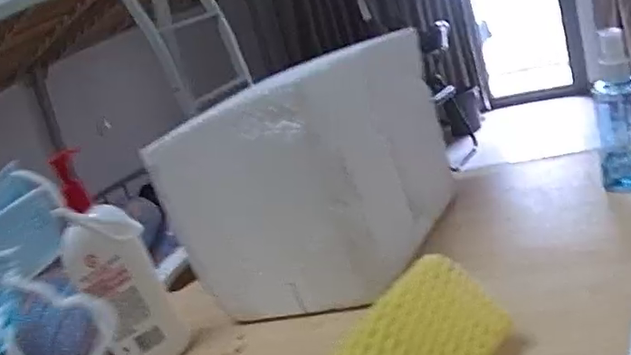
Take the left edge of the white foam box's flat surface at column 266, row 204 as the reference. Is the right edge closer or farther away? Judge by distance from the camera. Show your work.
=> Normal (right, down, forward): [-0.48, 0.40, -0.78]
Result: Closer.
